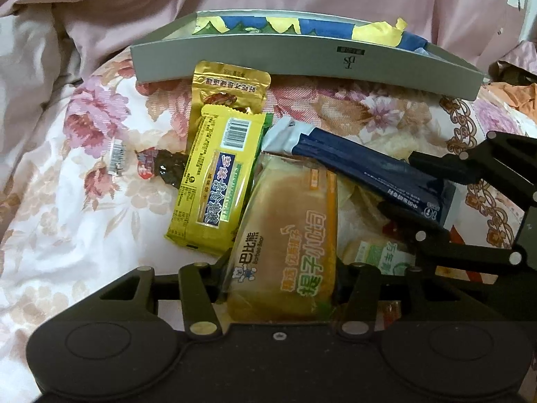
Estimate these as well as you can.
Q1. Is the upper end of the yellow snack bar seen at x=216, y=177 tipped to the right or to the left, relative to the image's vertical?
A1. right

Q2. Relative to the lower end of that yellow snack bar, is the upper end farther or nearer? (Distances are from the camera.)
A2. farther

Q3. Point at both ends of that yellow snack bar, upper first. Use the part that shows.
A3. x=237, y=104 and x=199, y=251

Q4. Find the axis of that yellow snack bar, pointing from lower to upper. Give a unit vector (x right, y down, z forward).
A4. [0.20, -0.97, 0.17]

